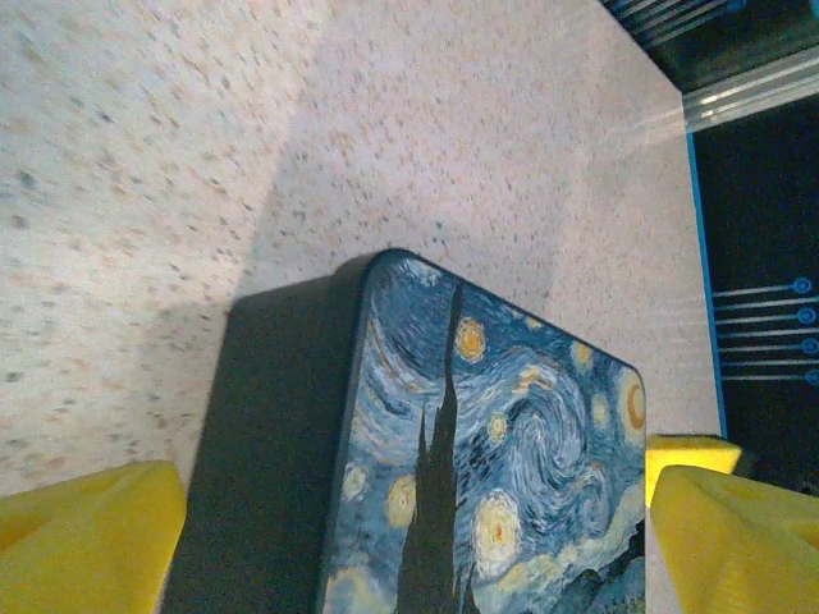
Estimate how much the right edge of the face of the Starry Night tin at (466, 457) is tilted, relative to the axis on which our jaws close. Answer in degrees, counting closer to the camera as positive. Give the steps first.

Normal (right, down, forward): x=0.71, y=-0.10, z=-0.70
Line between the fingertips: x=1.00, y=0.00, z=-0.02
Result: -46

